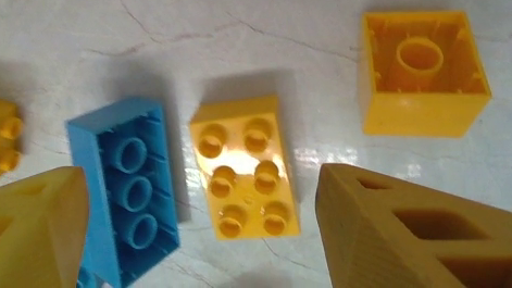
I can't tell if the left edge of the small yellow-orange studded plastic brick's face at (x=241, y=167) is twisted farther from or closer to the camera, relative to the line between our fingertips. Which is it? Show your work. Normal (right, down, forward): x=-0.10, y=0.44, z=-0.89
Line between the fingertips: x=0.99, y=-0.03, z=0.12
Result: farther
